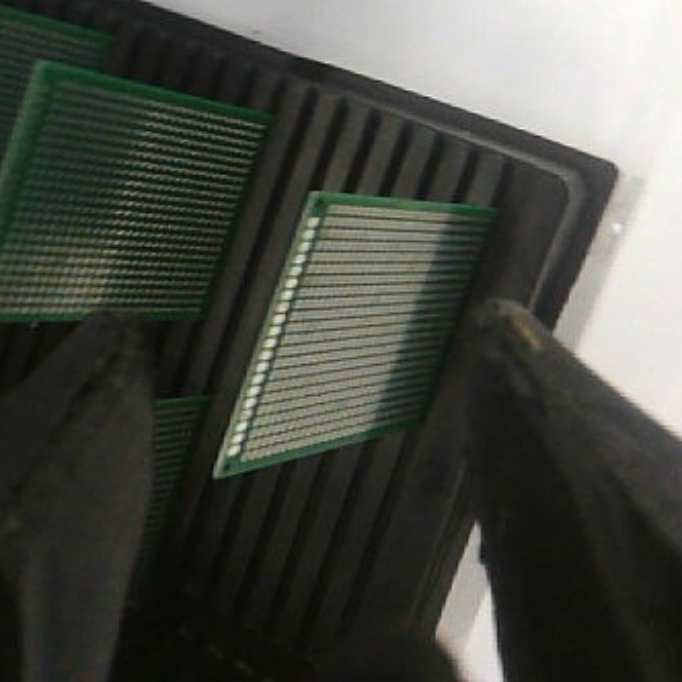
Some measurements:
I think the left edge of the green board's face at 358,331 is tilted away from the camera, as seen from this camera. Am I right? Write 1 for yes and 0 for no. 0
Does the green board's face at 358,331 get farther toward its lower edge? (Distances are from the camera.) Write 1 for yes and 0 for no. 1
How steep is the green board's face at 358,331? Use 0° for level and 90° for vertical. 74°
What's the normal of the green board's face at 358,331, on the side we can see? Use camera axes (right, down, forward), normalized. (0.76, 0.42, -0.50)
